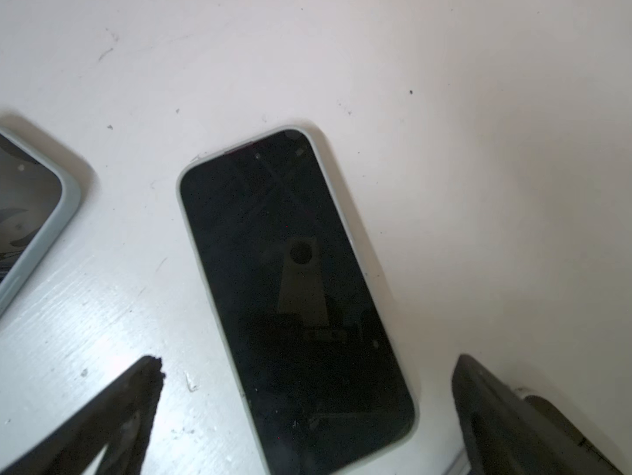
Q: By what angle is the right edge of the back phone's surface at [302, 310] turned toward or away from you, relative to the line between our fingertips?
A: 0 deg
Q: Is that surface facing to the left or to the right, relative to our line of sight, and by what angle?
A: 0 deg
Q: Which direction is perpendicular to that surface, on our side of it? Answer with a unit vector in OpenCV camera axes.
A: (0.04, -0.06, -1.00)
